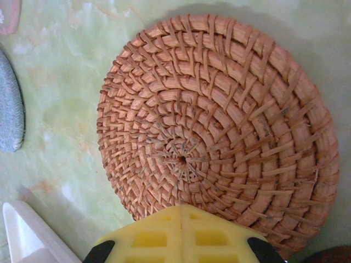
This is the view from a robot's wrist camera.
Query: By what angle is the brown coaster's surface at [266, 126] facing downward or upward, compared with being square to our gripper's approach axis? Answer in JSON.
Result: {"direction": "up", "degrees": 11}
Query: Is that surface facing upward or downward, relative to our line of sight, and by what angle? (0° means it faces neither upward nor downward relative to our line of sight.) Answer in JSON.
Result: {"direction": "down", "degrees": 11}
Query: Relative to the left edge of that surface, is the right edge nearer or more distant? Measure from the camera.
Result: nearer
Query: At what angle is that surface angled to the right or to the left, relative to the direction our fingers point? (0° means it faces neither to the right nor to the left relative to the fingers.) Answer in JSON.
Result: {"direction": "left", "degrees": 35}
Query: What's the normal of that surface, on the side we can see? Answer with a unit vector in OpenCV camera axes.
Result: [-0.58, 0.21, -0.79]
